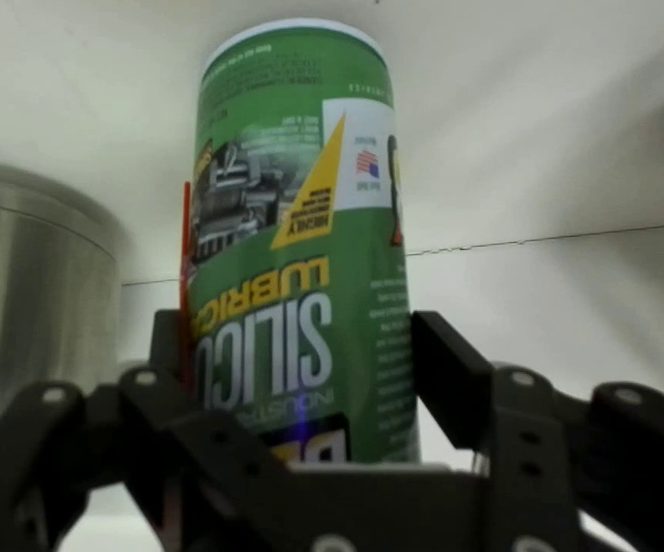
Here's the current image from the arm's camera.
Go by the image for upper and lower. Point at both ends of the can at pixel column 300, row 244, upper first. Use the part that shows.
column 294, row 18 and column 306, row 461
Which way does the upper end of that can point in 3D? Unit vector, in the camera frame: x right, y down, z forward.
(-0.04, -0.94, 0.33)
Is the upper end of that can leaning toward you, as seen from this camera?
No.
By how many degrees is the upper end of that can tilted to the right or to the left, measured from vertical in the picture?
2 deg left.
